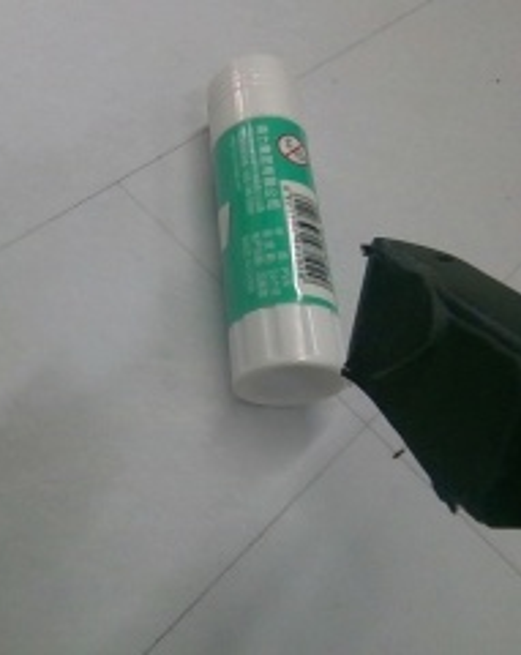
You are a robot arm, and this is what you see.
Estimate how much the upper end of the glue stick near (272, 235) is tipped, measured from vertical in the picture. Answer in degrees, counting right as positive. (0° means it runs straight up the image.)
-9
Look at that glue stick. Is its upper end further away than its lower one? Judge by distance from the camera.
Yes
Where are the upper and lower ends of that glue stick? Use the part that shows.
(243, 57) and (298, 404)
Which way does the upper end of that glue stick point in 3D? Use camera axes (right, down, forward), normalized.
x=-0.11, y=-0.88, z=0.47
